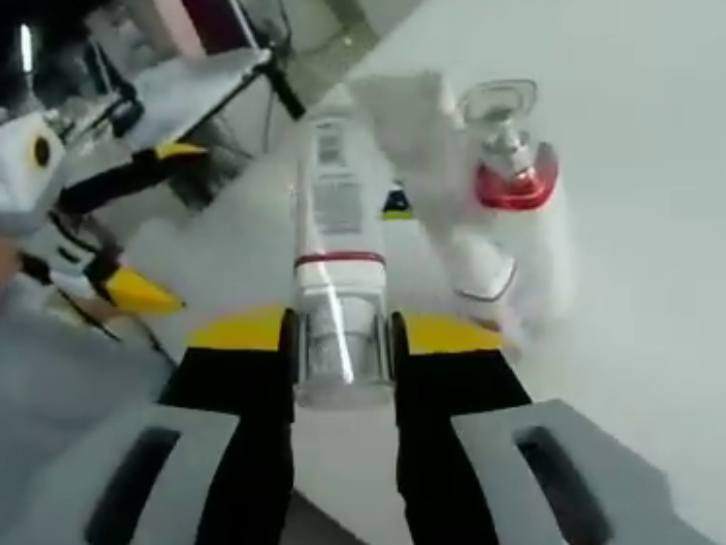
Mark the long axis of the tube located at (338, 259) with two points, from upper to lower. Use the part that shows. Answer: (323, 110) and (354, 407)
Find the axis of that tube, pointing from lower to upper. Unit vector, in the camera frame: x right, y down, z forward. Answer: x=-0.12, y=-0.84, z=0.54
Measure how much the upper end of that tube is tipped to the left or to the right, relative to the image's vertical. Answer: to the left by 6 degrees
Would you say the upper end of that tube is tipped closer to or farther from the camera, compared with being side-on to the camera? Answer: farther from the camera
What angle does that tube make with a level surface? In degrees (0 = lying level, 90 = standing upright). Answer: 10 degrees
